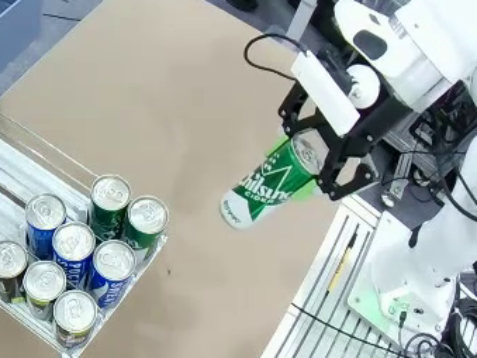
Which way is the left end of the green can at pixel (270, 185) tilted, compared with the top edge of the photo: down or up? down
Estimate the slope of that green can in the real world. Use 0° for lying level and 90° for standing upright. 64°
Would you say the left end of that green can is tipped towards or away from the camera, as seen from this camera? away from the camera
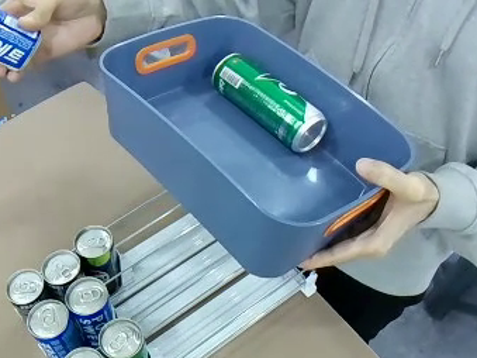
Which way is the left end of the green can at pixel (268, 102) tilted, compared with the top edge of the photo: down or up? up
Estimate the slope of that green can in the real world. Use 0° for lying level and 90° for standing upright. 2°
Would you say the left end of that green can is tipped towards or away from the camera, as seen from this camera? away from the camera
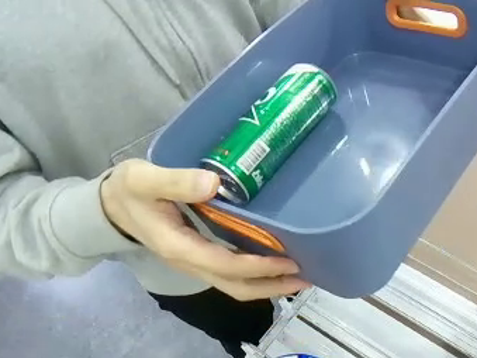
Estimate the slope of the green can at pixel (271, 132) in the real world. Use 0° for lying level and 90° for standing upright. 2°
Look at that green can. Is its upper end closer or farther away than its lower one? farther away
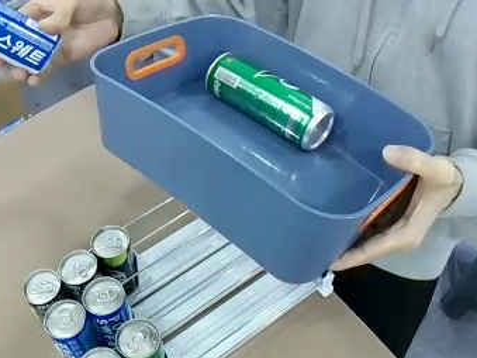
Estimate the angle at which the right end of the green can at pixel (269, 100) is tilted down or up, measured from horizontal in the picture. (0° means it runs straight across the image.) 28° down
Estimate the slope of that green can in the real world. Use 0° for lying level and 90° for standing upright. 1°
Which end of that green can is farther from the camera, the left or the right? the left end
